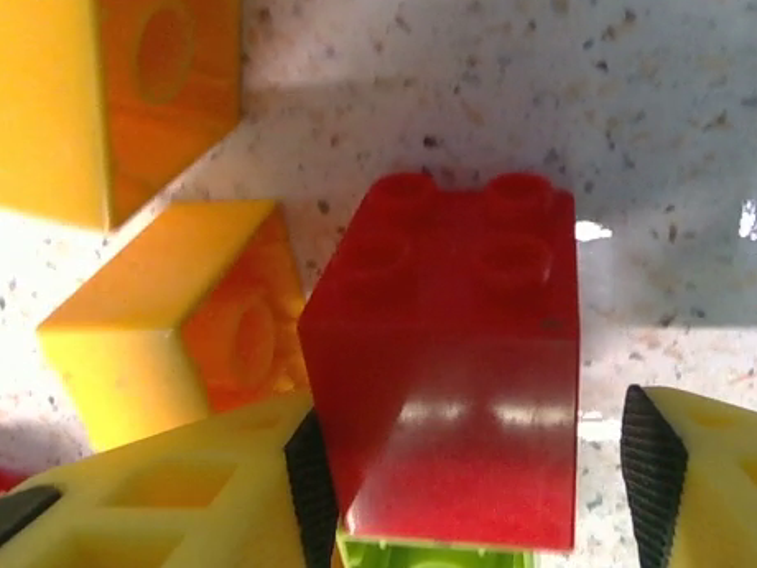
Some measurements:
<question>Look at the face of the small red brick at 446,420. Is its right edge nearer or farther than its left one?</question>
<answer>Nearer.</answer>
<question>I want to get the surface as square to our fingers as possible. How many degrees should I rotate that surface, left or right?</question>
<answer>Turn it 5 deg right.</answer>
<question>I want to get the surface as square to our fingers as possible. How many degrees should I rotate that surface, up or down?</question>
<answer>Turn it 1 deg up.</answer>
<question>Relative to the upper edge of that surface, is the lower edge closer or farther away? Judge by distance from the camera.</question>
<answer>Farther away.</answer>
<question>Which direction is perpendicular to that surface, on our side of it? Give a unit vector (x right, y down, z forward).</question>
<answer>(-0.21, 0.59, -0.78)</answer>
